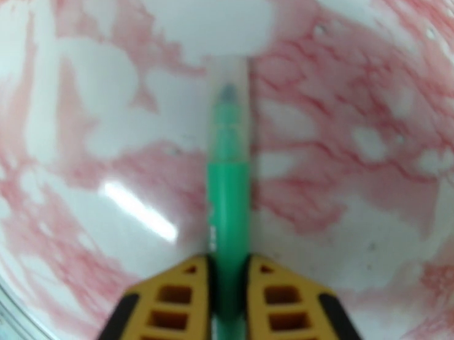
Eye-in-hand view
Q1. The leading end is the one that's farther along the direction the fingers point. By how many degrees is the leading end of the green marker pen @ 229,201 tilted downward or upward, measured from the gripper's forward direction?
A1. 54° up.

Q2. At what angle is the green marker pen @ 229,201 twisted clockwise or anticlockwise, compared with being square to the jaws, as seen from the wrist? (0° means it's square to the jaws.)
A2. 1° clockwise.

